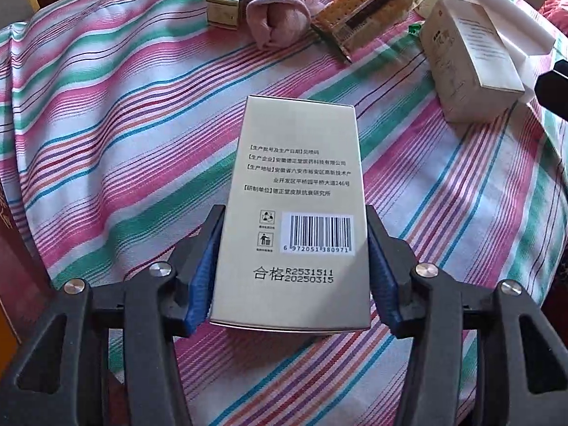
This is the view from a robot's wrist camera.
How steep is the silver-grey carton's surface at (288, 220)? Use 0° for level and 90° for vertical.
6 deg
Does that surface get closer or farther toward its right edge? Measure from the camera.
farther
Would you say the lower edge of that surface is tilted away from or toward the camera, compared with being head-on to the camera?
toward
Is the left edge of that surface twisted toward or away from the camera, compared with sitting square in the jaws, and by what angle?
toward by 8 deg
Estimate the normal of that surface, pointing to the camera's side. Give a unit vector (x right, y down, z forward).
[0.13, -0.46, -0.88]
